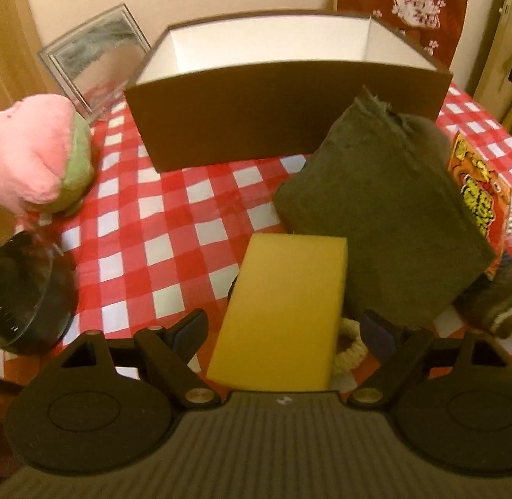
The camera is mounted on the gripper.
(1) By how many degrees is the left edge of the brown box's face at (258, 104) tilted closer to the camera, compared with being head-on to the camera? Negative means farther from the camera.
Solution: 5
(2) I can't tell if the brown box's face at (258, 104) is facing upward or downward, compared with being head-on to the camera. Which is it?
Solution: Down
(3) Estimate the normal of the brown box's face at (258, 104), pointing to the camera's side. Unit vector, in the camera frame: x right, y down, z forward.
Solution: (0.09, 0.87, -0.49)
